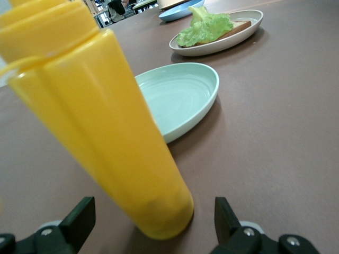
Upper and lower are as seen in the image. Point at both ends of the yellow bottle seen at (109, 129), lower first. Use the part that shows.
(178, 233) and (26, 2)
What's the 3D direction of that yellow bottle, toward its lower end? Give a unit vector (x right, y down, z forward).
(0.33, 0.76, 0.56)
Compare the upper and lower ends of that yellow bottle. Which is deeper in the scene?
The lower end
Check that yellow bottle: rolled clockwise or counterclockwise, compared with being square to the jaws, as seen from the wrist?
Counterclockwise
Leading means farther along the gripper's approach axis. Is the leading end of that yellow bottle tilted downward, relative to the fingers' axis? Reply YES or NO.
YES
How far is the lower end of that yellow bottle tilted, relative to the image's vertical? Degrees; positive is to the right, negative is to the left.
33
